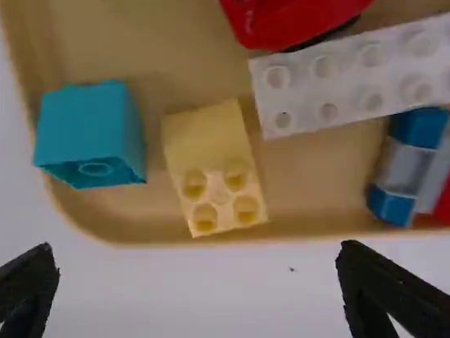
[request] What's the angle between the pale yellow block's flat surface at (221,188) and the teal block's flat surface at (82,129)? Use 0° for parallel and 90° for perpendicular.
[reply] 45 deg
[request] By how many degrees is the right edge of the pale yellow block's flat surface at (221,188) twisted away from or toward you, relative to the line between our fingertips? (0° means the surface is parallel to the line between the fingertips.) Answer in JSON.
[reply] {"direction": "toward", "degrees": 5}
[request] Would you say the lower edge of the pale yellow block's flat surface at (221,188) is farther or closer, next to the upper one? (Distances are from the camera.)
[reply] Farther
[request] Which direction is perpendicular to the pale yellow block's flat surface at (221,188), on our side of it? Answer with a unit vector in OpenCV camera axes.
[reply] (-0.02, 0.47, -0.88)
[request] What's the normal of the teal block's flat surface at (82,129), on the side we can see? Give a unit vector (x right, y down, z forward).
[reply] (-0.03, -0.30, -0.95)
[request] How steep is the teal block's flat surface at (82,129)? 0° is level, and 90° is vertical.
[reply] 44 deg
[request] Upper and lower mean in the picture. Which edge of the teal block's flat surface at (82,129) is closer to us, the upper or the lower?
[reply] The lower edge
